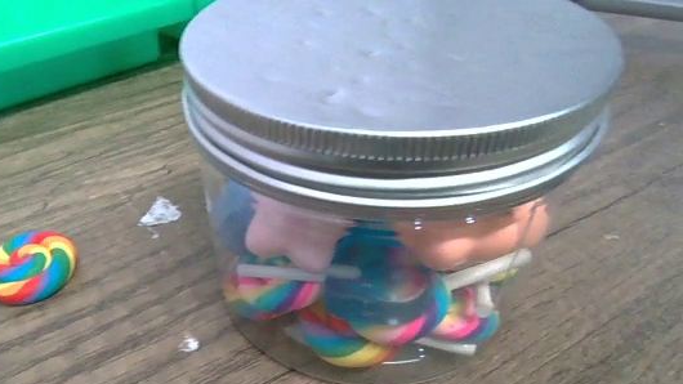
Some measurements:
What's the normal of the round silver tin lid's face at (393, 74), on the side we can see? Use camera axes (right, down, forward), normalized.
[0.05, -0.82, -0.58]
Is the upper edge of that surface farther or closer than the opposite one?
Farther
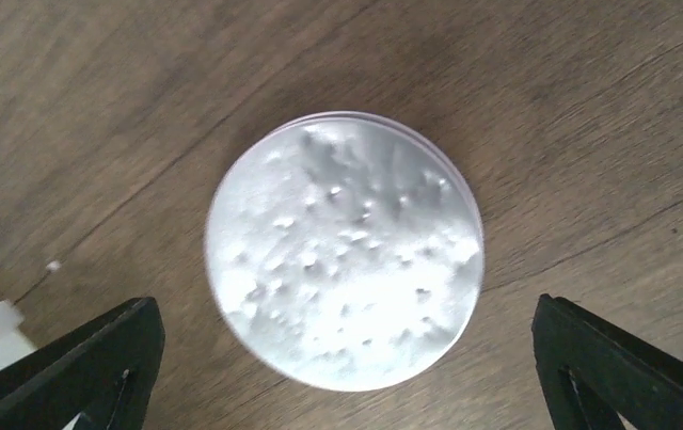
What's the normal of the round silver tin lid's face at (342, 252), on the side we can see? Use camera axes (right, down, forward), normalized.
[-0.12, 0.20, -0.97]
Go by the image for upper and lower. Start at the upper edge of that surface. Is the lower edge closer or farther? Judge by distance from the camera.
Farther
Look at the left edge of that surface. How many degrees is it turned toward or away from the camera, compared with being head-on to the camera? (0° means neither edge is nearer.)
7° away
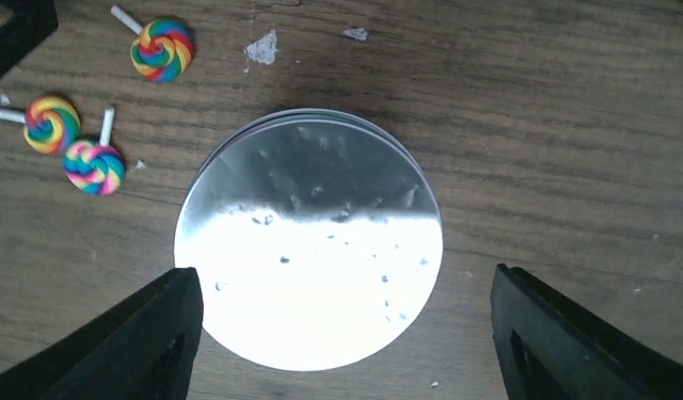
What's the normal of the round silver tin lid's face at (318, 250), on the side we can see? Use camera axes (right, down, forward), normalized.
[0.03, 0.28, -0.96]
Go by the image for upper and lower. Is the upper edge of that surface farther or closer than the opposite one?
Closer
